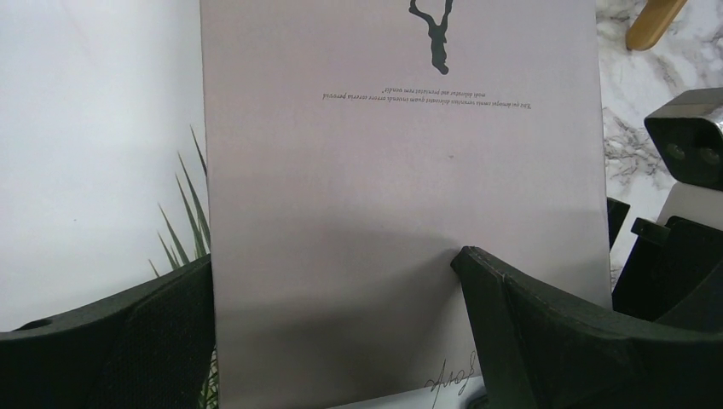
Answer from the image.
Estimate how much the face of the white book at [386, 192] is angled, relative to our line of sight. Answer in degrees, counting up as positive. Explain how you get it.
Normal (right, down, forward): x=0.29, y=-0.06, z=-0.96
Result: 5

